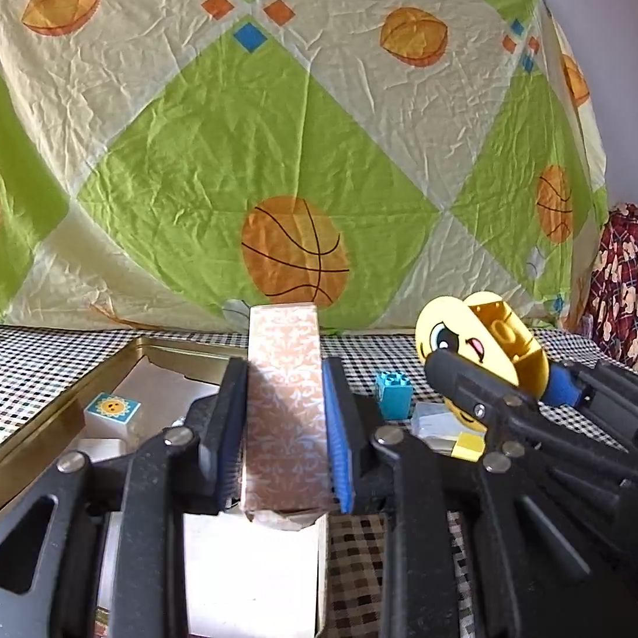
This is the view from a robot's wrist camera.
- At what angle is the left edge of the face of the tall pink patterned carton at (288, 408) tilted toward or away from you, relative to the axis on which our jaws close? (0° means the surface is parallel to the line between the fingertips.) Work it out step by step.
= Normal (right, down, forward): x=0.05, y=-0.63, z=-0.78
Line between the fingertips: x=0.99, y=0.00, z=0.11
Result: Away by 2 degrees.
